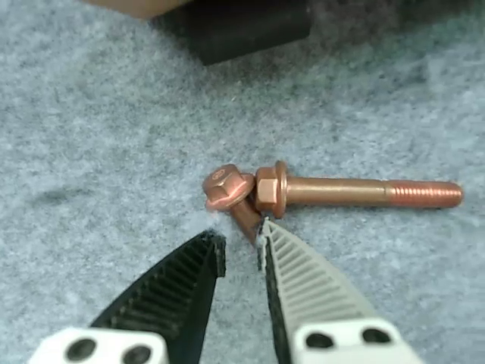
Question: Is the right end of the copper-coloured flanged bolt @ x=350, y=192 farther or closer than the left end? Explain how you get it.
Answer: Ends: right x=462, y=195; left x=255, y=190
Axis, left to right (right, down, forward): x=1.00, y=0.02, z=0.08
Result: Farther.

